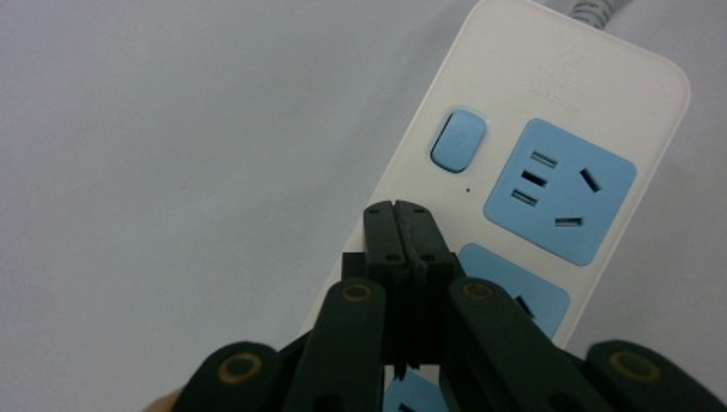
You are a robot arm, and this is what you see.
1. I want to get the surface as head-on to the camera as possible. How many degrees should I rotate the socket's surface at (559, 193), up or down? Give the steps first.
Normal (right, down, forward): x=-0.10, y=-0.07, z=-0.99
Result: turn it down by 7 degrees
